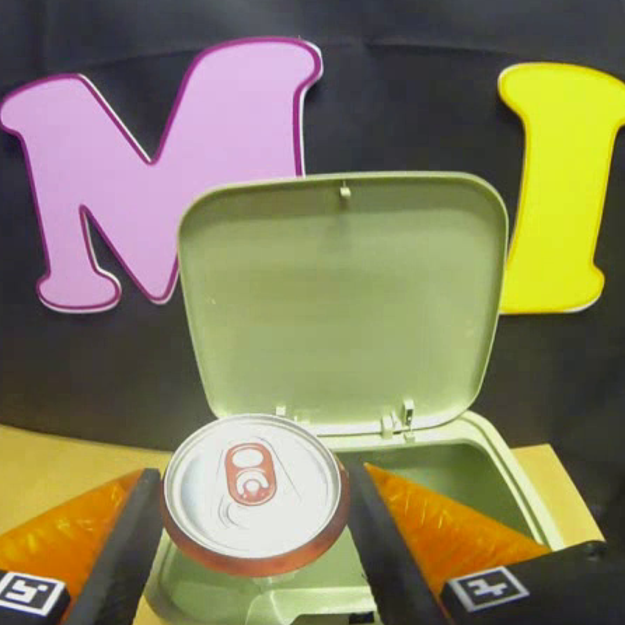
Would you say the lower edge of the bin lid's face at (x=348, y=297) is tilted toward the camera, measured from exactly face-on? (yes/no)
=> no
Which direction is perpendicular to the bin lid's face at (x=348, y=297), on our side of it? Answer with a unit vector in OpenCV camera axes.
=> (-0.02, 0.45, -0.89)
